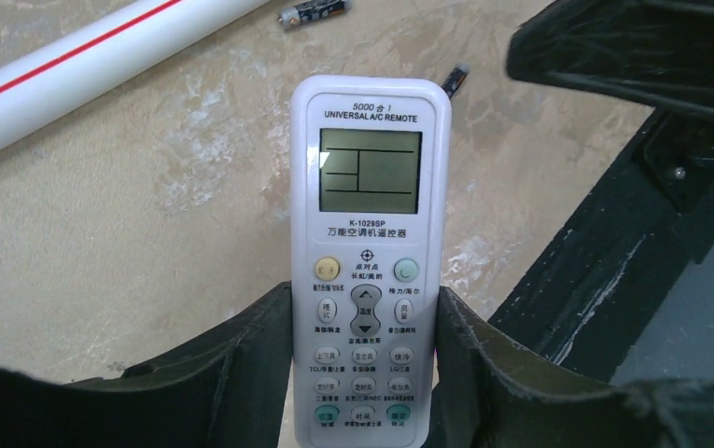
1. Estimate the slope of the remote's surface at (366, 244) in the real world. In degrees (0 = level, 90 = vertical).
19 deg
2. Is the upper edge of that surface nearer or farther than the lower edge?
Nearer
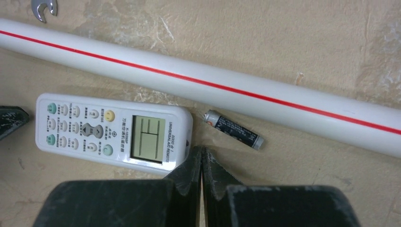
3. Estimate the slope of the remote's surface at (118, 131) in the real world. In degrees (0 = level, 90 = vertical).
0 deg
